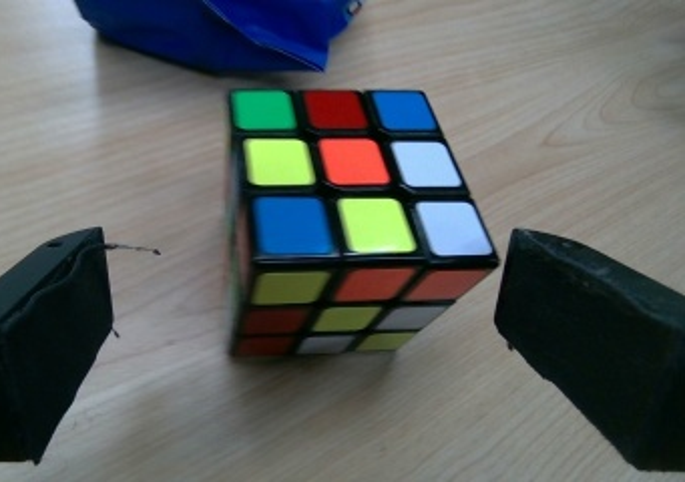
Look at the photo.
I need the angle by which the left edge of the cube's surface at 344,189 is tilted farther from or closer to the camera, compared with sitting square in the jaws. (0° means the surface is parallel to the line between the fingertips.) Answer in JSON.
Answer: {"direction": "closer", "degrees": 5}
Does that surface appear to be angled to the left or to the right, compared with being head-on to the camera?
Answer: Right
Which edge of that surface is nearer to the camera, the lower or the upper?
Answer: Lower
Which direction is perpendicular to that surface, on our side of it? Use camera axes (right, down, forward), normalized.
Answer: x=0.24, y=-0.56, z=-0.80
